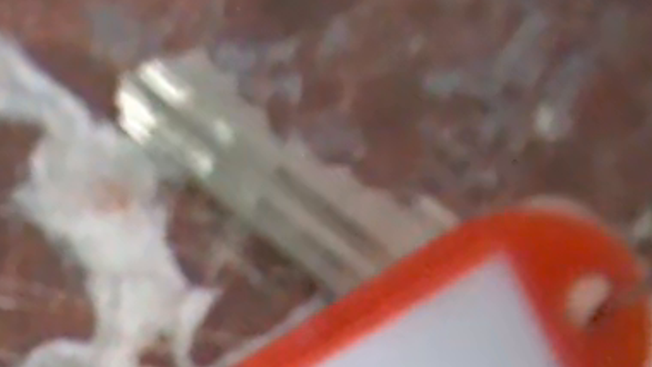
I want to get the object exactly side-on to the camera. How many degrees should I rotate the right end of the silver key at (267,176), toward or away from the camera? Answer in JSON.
{"turn": "toward", "degrees": 5}
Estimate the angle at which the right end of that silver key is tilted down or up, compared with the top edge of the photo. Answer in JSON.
{"direction": "down", "degrees": 36}
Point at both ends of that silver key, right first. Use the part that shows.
(411,280) and (125,74)
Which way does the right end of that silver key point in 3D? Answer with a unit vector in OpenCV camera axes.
[0.81, 0.58, 0.12]
